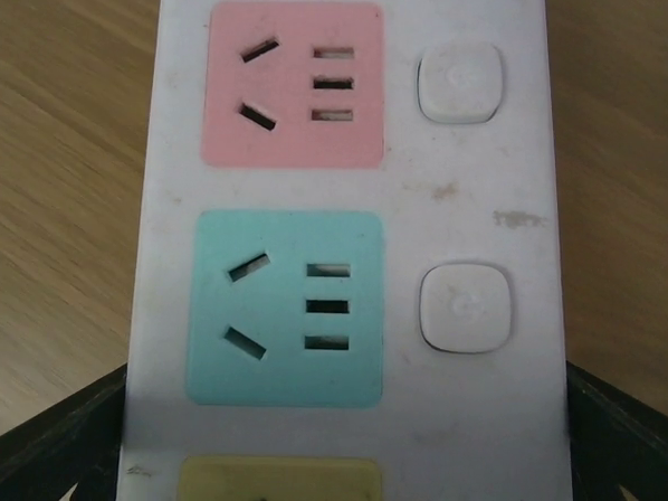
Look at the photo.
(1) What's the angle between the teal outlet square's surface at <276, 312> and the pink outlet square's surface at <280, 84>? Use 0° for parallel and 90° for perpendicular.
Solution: 1°
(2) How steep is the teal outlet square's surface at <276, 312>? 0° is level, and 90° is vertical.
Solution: 2°
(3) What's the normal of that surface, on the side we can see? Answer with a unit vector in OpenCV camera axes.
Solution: [-0.03, -0.11, -0.99]
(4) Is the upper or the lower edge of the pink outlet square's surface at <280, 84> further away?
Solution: the upper edge
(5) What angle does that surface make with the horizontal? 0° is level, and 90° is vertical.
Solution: 2°
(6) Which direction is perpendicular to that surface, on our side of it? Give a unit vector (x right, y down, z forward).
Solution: [-0.03, -0.13, -0.99]
